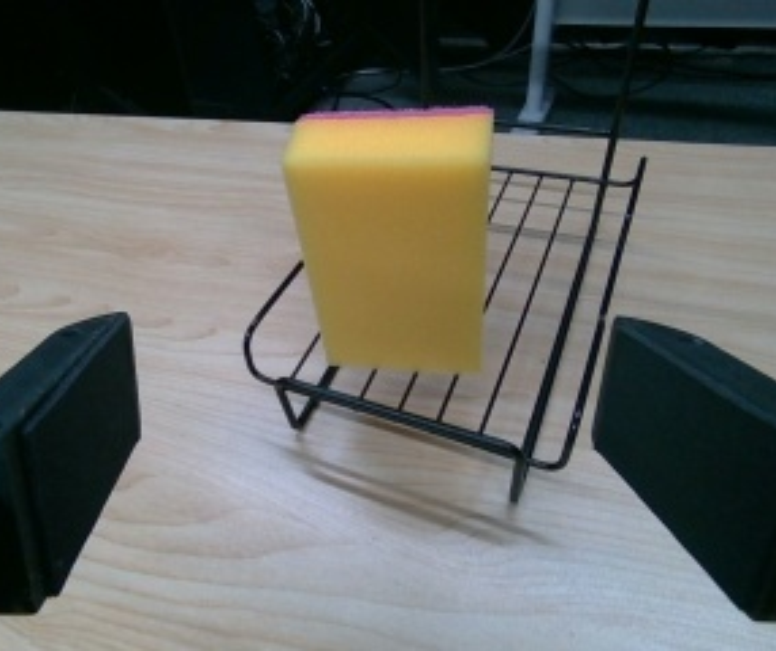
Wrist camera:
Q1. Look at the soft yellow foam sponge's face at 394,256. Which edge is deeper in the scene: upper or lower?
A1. the lower edge

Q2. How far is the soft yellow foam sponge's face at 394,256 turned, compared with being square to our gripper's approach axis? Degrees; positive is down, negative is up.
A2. 29

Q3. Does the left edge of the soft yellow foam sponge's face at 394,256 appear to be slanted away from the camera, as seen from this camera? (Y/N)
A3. Y

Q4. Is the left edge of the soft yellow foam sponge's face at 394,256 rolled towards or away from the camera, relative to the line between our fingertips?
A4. away from the camera

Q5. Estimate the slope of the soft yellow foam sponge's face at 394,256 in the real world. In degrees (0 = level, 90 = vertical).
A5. 88 deg

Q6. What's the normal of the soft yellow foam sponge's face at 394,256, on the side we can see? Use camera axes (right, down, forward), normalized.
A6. [-0.13, 0.71, -0.69]

